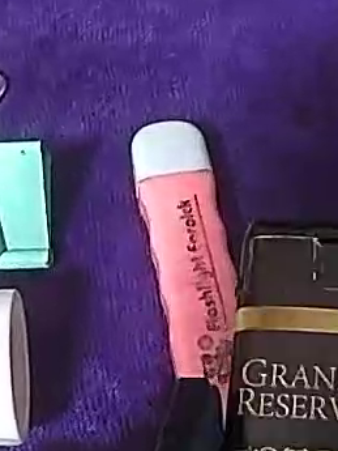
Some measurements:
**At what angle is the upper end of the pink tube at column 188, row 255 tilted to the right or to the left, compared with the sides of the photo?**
10° left

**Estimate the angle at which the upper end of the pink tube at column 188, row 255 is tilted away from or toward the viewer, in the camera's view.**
24° away

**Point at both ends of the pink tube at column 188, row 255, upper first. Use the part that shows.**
column 167, row 121 and column 212, row 389

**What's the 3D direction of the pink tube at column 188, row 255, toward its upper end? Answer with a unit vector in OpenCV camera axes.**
(-0.14, -0.89, 0.43)

